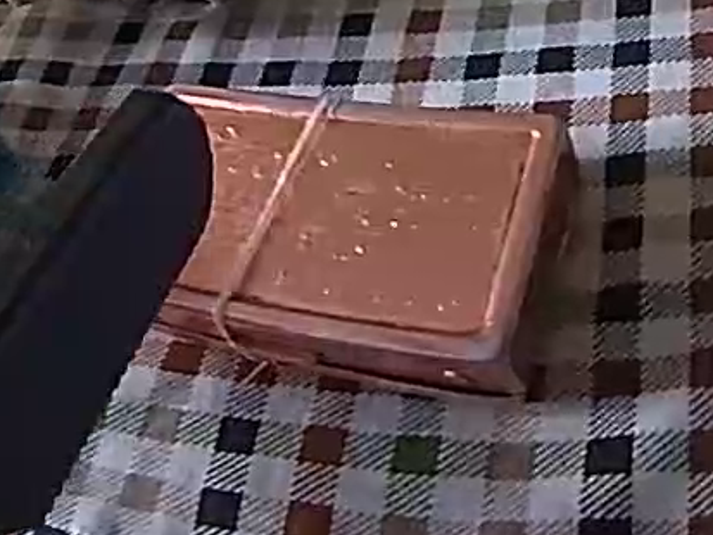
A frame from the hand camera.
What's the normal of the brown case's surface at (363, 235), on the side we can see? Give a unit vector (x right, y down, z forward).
(-0.35, -0.46, -0.82)

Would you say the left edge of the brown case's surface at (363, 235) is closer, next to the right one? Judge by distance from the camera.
No.

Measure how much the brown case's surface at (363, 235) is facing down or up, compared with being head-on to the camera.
Up by 31°.

